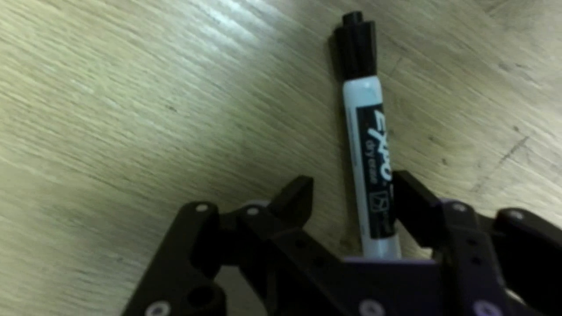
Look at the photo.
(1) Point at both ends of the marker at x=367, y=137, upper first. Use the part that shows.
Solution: x=351, y=12 and x=382, y=259
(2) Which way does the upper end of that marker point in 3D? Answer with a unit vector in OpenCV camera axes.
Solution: x=-0.15, y=-0.98, z=-0.12
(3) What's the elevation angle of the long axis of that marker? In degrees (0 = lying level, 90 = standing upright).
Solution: 4 deg
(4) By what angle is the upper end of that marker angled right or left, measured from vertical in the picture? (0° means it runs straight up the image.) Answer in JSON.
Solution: {"direction": "left", "degrees": 7}
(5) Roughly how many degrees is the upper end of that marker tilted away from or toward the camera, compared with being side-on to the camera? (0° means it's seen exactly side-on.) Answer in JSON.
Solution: {"direction": "toward", "degrees": 6}
